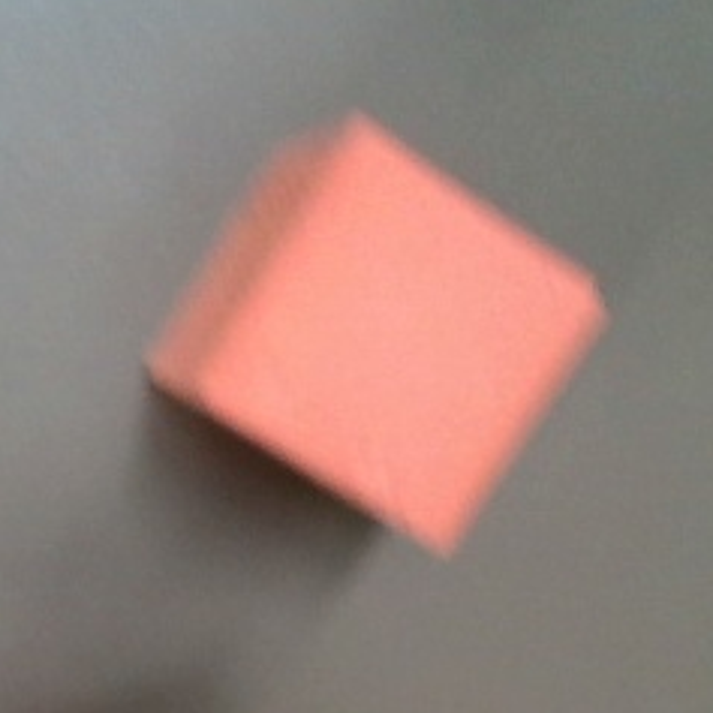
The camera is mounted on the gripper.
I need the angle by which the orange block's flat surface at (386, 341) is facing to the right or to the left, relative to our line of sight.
Right by 21 degrees.
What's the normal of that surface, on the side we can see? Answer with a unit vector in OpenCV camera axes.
[0.34, 0.08, -0.94]
